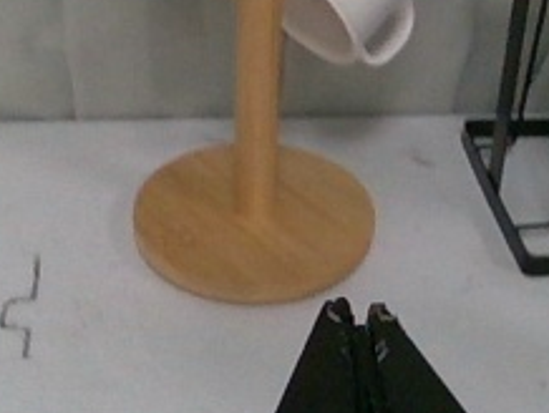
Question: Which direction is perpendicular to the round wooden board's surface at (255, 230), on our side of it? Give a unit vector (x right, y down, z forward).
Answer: (0.03, -0.78, -0.62)

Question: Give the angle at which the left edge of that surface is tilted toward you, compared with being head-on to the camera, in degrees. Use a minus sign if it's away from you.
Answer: 2

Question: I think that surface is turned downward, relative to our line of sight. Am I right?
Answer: No.

